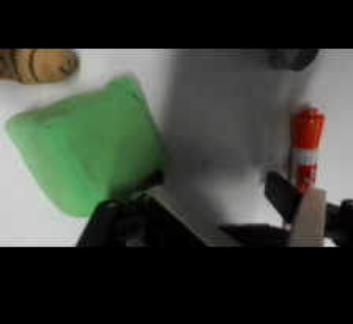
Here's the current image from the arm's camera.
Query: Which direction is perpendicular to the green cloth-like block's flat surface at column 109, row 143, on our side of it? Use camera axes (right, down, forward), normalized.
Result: x=0.59, y=0.15, z=-0.79
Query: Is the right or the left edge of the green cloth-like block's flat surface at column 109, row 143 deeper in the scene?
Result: right
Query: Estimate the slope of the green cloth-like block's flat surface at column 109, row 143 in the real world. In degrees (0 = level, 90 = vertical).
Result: 38°
